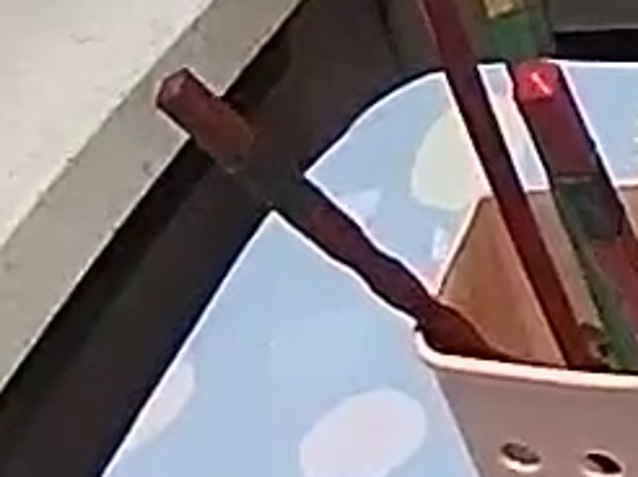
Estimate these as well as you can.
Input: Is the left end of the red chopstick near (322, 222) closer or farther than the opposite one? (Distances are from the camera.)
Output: closer
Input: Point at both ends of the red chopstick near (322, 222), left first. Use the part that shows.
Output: (164, 79) and (486, 360)
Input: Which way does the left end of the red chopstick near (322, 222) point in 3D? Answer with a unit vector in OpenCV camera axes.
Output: x=-0.66, y=-0.53, z=-0.53
